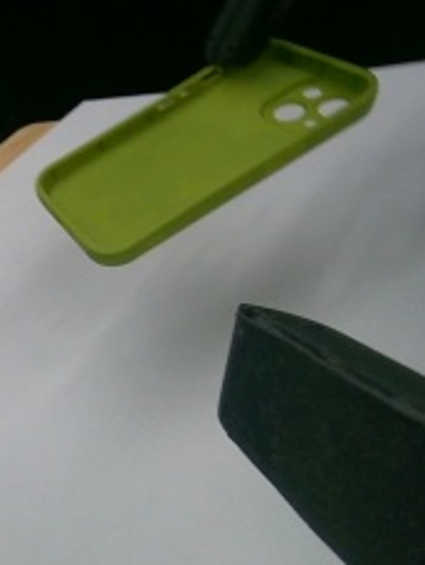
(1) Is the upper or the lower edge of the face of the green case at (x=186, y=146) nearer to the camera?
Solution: Lower
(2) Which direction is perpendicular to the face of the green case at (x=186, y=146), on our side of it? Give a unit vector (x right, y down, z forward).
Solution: x=-0.01, y=-0.56, z=-0.83
